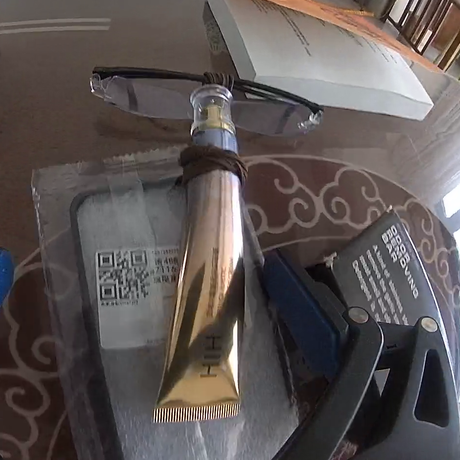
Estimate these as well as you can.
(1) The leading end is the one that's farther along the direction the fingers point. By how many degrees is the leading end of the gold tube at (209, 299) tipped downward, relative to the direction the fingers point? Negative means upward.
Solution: -51
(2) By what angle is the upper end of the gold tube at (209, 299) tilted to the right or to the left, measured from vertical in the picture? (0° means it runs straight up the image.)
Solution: Right by 5 degrees.
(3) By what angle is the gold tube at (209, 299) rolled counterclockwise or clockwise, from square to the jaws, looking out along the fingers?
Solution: CW by 8 degrees.
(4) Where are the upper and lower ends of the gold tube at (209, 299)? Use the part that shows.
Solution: (214, 170) and (192, 425)
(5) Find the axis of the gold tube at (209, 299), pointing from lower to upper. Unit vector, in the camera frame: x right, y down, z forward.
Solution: x=0.01, y=-0.98, z=0.21
